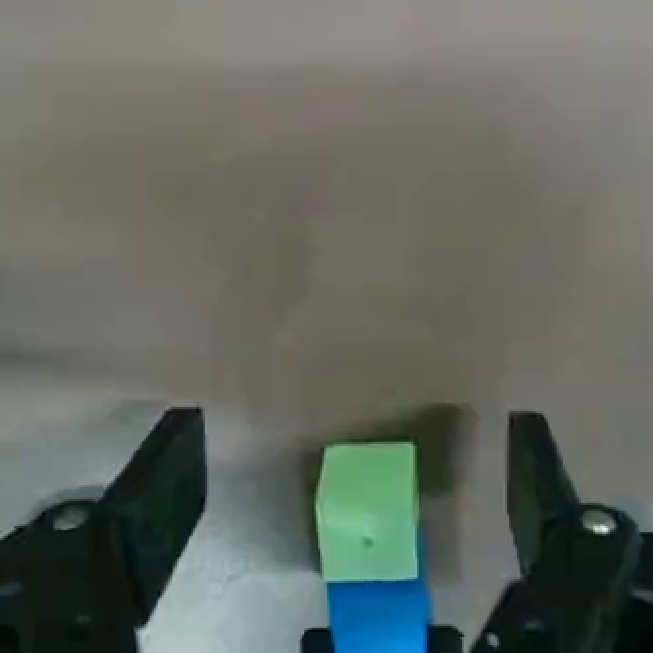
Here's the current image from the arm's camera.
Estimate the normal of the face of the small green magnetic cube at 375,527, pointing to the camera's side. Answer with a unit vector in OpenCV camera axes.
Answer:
(-0.11, 0.39, -0.91)
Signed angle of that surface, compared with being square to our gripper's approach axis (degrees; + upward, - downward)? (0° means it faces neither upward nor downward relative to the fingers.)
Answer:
-6
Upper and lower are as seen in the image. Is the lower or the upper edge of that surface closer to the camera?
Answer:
the upper edge
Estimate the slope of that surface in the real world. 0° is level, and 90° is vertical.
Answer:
1°
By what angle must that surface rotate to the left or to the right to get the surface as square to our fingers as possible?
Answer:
0°
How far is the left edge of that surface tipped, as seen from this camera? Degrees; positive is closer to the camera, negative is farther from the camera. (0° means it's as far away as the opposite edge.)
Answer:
-3
